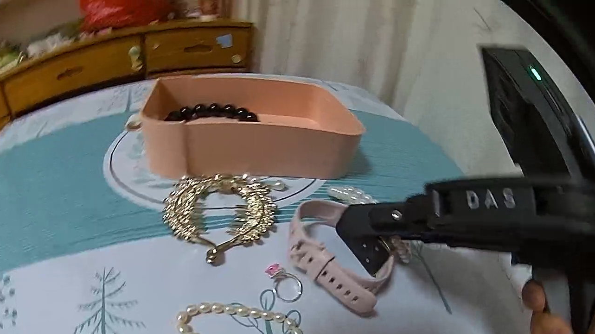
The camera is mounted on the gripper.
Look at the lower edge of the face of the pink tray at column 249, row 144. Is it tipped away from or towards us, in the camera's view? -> Away.
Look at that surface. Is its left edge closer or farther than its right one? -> Closer.
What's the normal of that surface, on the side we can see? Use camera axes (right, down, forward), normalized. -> [0.23, 0.57, -0.79]
